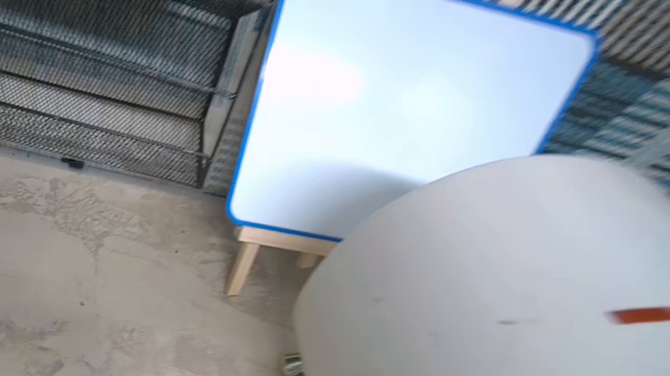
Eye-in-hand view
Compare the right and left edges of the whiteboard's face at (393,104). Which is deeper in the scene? right
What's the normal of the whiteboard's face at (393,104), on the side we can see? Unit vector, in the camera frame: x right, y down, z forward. (0.37, 0.25, -0.89)
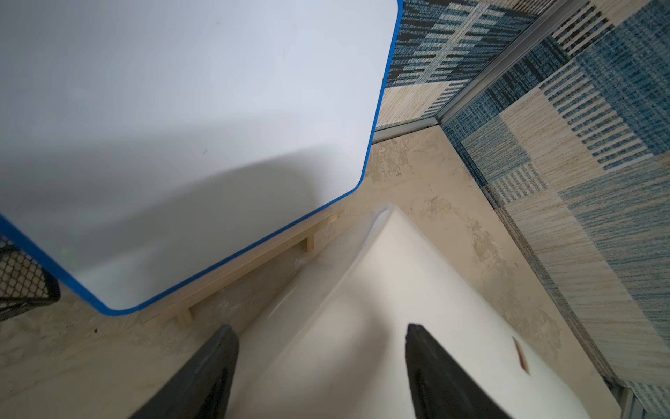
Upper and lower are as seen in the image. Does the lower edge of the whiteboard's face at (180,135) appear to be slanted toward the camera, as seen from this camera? no
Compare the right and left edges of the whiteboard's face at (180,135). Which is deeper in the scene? right
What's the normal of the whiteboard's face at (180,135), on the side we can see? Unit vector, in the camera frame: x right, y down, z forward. (0.59, 0.65, -0.48)
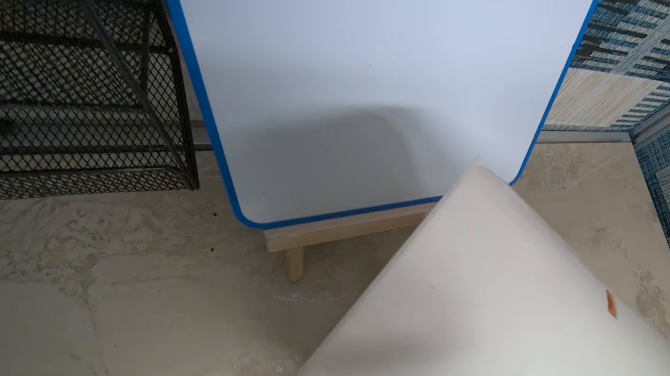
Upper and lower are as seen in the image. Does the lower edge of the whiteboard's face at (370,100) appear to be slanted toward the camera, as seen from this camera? no
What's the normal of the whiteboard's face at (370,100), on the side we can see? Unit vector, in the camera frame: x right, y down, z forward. (0.17, 0.62, -0.76)
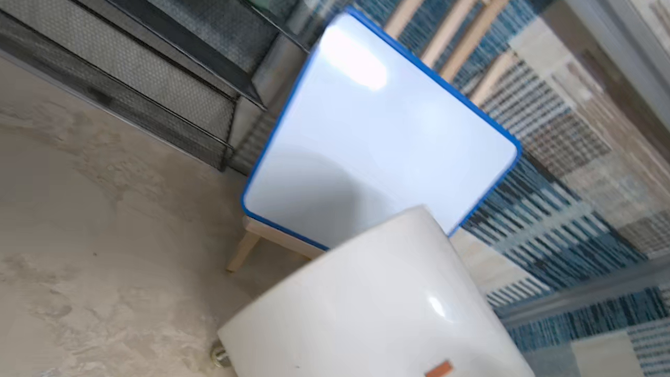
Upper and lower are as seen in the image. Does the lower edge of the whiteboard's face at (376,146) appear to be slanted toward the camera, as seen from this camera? no
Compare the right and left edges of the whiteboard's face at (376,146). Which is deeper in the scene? right
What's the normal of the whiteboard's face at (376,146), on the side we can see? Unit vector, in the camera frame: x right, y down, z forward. (0.26, 0.39, -0.88)
